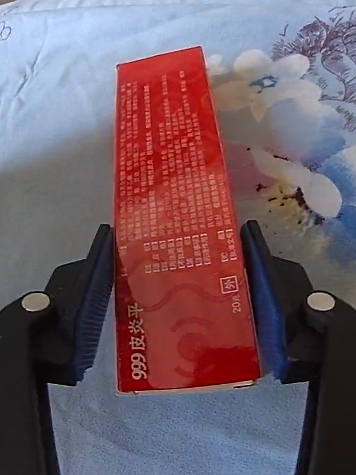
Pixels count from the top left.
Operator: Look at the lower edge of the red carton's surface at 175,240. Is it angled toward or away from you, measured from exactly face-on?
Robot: Toward
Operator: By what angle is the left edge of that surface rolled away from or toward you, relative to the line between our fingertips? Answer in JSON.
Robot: {"direction": "away", "degrees": 11}
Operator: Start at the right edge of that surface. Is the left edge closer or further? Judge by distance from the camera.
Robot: Further
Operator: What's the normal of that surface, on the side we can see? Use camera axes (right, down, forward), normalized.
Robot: (-0.19, -0.37, -0.91)
